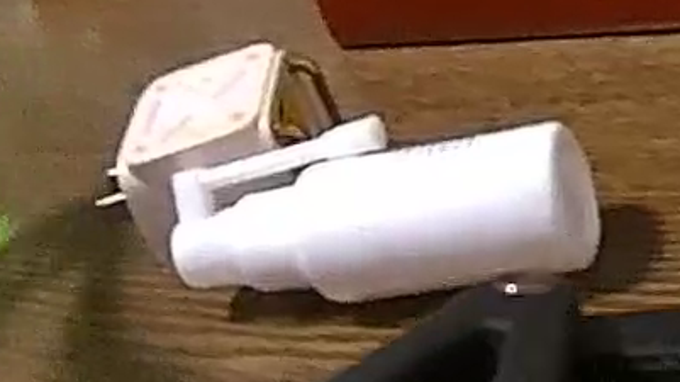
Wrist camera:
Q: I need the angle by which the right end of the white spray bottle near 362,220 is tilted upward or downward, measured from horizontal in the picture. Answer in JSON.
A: {"direction": "up", "degrees": 5}
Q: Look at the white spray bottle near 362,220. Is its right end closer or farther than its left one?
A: closer
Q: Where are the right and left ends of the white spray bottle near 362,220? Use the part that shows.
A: 597,197 and 131,236
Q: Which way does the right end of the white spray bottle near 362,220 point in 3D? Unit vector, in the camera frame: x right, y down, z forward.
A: (0.82, -0.10, -0.57)
